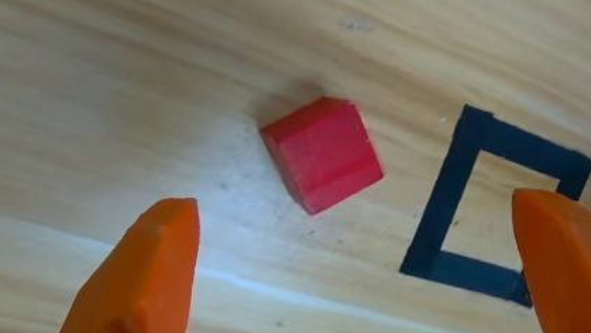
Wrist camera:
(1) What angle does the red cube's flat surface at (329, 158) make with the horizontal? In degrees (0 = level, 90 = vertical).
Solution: 5 deg
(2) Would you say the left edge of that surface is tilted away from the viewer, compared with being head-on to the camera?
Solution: No
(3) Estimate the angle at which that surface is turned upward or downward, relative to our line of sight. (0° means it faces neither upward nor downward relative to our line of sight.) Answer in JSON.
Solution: {"direction": "down", "degrees": 16}
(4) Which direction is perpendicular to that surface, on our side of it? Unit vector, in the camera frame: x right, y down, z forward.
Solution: x=0.25, y=0.27, z=-0.93
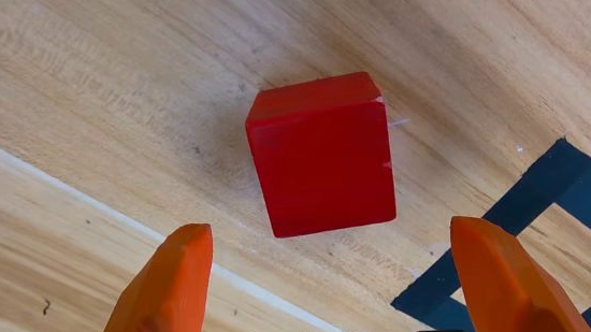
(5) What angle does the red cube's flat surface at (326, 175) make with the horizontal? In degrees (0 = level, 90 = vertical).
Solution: 1 deg
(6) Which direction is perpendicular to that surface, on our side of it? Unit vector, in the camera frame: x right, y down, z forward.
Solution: x=-0.01, y=0.40, z=-0.91
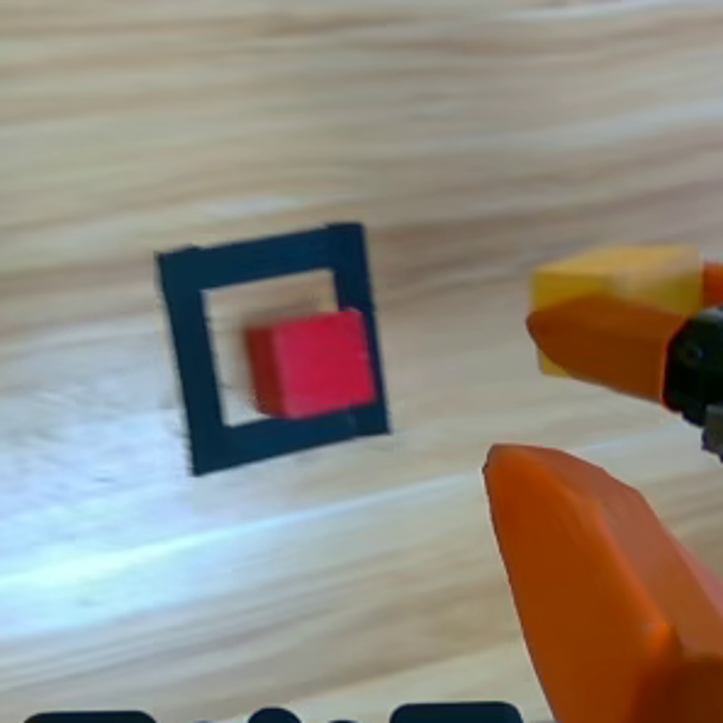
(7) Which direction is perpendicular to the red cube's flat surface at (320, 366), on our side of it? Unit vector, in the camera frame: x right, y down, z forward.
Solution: x=0.40, y=0.08, z=-0.91
